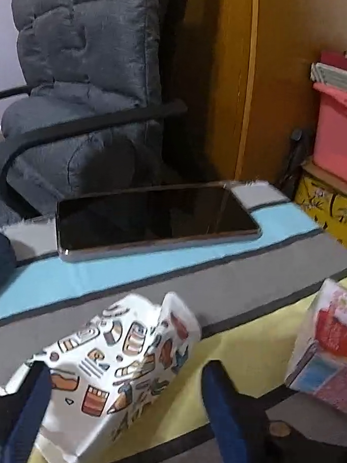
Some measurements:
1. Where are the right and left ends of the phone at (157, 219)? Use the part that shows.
(258, 208) and (56, 235)
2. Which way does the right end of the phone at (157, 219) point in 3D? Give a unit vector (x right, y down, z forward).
[0.93, -0.14, 0.34]
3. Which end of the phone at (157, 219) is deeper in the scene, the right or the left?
Right.
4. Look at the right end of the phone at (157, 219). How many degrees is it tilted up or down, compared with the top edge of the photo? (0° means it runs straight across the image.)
Up by 8°.
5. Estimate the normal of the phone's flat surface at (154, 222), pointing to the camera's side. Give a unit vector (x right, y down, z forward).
[0.11, -0.79, -0.61]
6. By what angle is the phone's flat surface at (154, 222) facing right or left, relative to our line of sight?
Right by 7°.
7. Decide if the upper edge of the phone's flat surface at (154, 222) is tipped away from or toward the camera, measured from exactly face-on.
Away.
